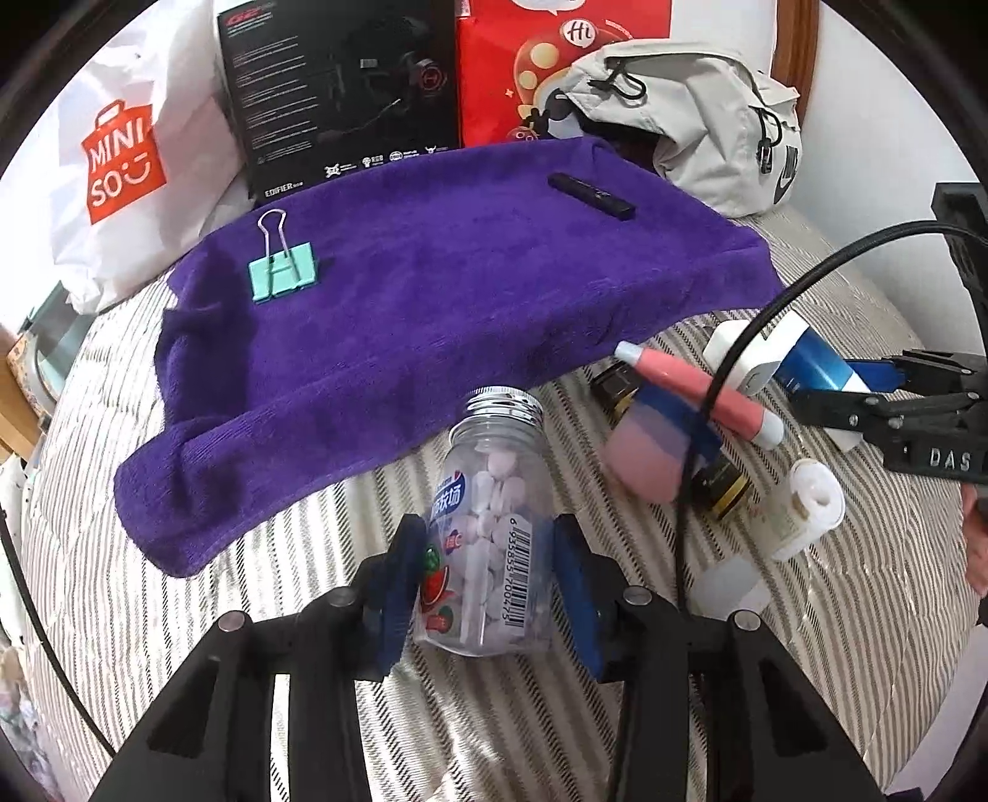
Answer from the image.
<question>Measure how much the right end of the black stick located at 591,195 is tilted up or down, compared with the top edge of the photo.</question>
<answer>Down by 27°</answer>
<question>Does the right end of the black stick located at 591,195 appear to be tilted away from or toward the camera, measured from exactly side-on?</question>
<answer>Toward</answer>
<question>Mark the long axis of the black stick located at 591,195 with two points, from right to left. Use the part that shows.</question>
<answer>634,218 and 548,175</answer>
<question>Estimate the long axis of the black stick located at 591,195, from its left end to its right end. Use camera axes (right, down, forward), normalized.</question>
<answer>x=0.60, y=0.66, z=-0.46</answer>
